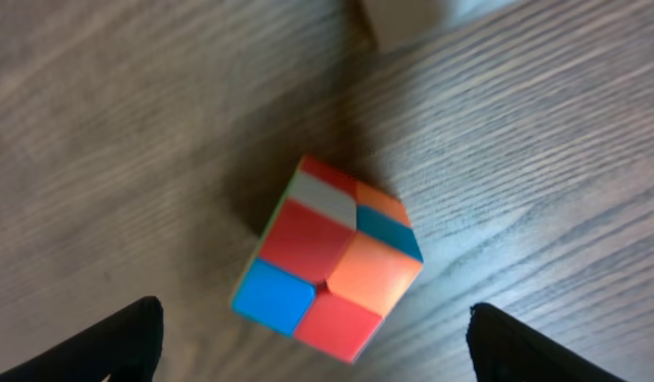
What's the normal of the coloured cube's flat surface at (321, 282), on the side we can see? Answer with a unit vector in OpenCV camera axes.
x=-0.07, y=0.33, z=-0.94
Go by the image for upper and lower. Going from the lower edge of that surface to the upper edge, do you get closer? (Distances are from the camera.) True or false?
True.
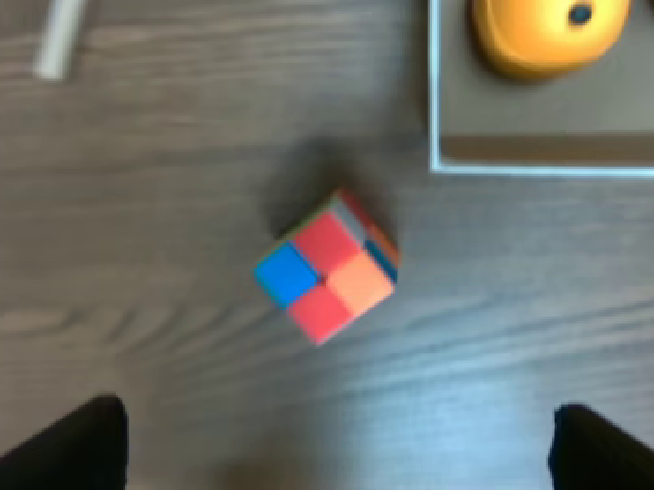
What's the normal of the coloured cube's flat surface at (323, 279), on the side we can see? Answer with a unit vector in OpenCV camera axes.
x=-0.15, y=0.26, z=-0.95
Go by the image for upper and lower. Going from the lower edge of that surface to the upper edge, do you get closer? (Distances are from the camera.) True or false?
True.
